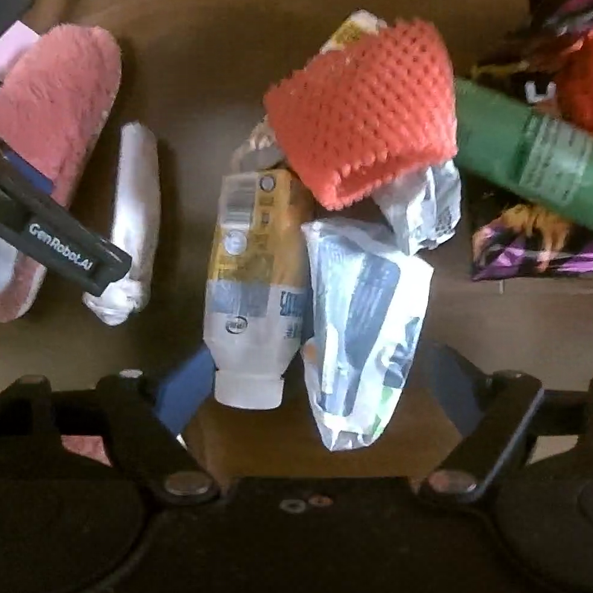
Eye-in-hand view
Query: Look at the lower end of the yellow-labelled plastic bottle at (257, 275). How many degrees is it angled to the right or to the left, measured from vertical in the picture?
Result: left by 3°
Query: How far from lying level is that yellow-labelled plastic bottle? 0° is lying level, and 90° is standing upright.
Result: 4°
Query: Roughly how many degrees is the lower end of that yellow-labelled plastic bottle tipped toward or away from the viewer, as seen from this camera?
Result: away by 1°
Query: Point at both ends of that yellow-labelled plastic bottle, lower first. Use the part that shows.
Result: (252, 409) and (266, 141)
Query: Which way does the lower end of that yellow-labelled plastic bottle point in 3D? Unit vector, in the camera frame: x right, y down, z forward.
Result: [-0.05, 1.00, 0.06]
